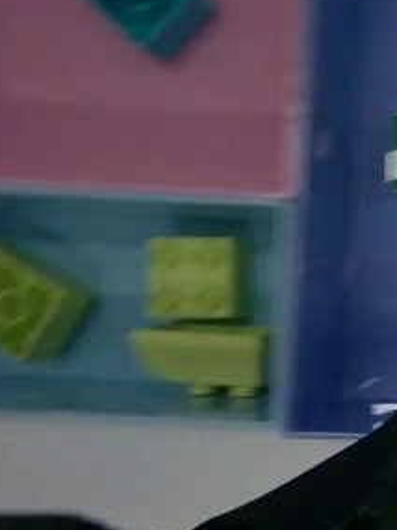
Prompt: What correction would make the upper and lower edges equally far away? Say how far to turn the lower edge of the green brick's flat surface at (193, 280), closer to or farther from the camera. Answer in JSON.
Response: {"turn": "farther", "degrees": 6}

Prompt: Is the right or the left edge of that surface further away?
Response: Left.

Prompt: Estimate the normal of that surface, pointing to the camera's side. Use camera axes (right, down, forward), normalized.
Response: (-0.48, -0.11, -0.87)

